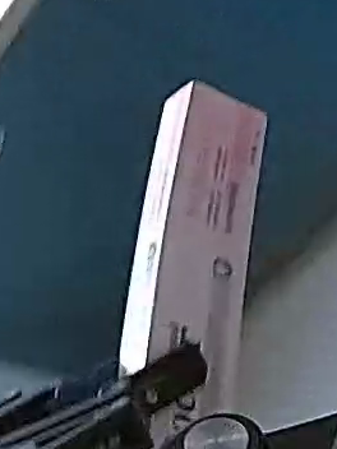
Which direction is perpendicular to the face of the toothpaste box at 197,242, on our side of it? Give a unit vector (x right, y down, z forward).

x=0.34, y=0.08, z=-0.94

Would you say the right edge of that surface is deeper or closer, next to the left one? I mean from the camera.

Deeper.

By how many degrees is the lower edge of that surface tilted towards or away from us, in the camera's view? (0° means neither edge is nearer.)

6° away.

